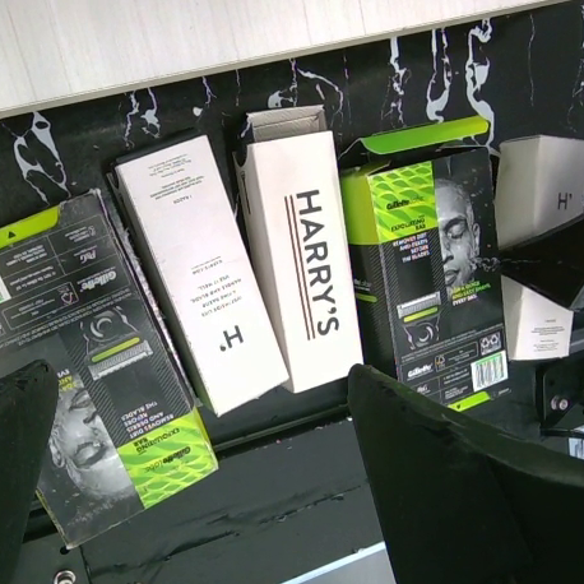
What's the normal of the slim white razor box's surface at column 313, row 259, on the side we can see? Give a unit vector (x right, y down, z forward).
(0.44, 0.12, -0.89)
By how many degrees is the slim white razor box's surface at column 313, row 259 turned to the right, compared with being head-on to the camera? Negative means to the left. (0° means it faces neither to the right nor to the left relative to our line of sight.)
28
